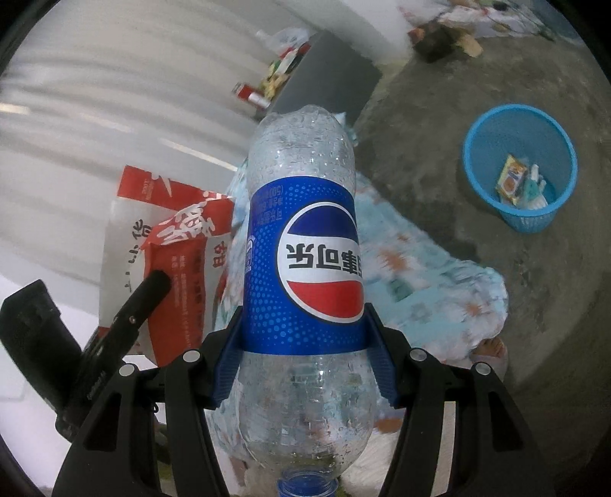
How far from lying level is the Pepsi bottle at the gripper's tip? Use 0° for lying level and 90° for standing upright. 3 degrees.
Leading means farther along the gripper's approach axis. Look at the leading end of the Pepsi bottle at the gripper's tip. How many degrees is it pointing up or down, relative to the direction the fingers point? Up by 56 degrees.
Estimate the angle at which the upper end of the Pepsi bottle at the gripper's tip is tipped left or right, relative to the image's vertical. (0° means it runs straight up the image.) Left by 1 degree.
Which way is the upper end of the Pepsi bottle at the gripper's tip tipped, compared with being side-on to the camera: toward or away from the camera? Away.
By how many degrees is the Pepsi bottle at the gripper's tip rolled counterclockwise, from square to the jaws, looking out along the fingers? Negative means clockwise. 1
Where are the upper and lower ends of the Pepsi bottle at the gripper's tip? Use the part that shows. column 302, row 106 and column 306, row 496
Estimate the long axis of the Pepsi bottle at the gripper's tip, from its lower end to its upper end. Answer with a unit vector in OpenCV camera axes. [-0.01, -0.94, 0.34]
